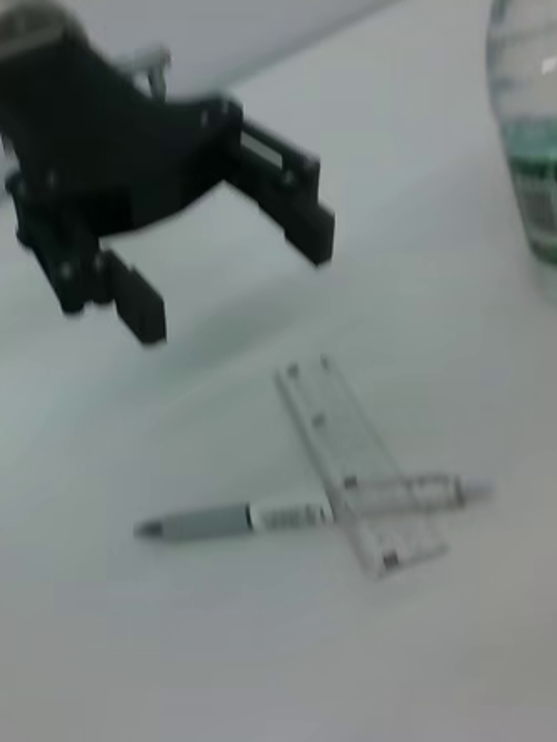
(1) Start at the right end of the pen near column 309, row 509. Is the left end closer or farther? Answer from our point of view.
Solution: Farther.
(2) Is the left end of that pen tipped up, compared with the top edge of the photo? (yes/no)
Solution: No.
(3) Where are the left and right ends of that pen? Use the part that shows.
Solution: column 136, row 535 and column 490, row 483
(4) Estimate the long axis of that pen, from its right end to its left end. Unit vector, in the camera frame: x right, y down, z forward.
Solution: [-0.95, 0.19, 0.25]
